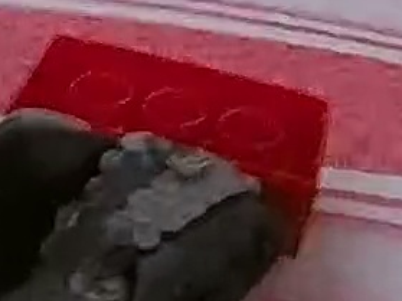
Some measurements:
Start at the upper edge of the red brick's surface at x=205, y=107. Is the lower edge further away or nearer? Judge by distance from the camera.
Nearer

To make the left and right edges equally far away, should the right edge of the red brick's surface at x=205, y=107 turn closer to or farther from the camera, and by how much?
Turn it closer to the camera by 9°

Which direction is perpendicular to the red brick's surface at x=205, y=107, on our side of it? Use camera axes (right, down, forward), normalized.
x=0.10, y=-0.73, z=-0.68

